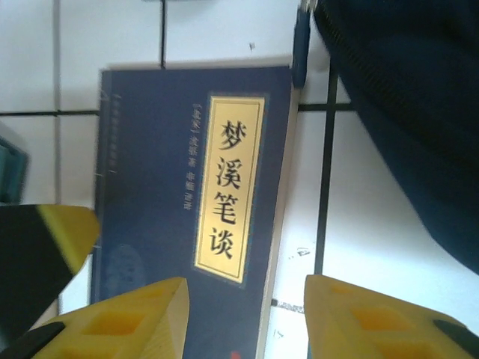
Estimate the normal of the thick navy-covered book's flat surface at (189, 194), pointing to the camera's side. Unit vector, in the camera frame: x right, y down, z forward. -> [-0.44, 0.05, -0.90]
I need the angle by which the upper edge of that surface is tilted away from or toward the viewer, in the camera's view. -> Toward by 6°.
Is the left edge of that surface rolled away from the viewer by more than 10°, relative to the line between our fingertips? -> Yes.
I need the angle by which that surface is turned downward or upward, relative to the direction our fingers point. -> Up by 24°.
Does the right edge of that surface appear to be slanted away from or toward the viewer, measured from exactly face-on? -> Toward.
